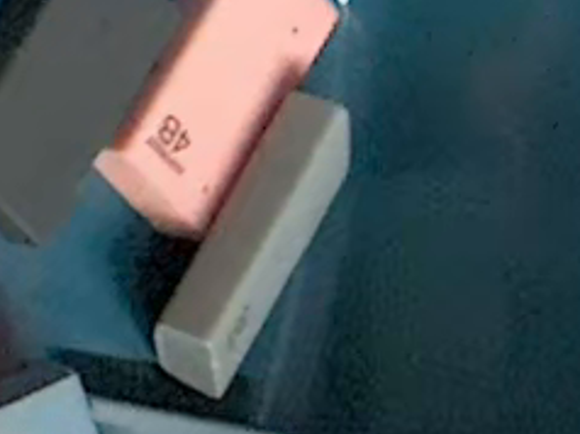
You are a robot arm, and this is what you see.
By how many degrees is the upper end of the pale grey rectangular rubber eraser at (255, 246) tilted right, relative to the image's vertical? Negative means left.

29

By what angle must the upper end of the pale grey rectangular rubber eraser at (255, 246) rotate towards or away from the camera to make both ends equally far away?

Turn it 19 deg towards the camera

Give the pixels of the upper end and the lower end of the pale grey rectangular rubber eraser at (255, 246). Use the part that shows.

(334, 102) and (180, 383)

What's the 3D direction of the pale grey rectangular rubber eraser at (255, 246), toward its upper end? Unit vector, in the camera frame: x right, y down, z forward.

(0.41, -0.85, 0.34)

